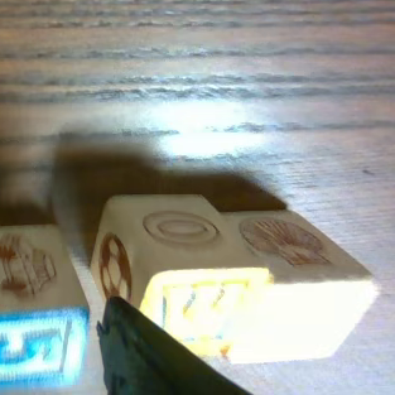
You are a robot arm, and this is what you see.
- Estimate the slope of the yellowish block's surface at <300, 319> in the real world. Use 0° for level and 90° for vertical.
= 1 degree.
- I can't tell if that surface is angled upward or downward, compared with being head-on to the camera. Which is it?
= Down.
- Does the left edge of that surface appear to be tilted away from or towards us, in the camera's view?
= Towards.
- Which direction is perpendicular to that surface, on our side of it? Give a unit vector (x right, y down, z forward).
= [0.49, 0.53, -0.69]
